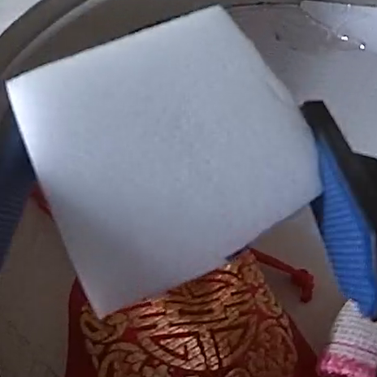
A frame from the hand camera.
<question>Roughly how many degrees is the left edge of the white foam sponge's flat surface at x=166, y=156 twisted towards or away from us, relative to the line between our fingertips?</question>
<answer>towards by 7°</answer>
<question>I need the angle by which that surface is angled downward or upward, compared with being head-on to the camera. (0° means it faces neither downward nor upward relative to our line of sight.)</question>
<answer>up by 17°</answer>
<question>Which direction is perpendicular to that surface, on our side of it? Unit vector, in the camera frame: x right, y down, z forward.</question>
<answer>x=0.17, y=-0.23, z=-0.96</answer>
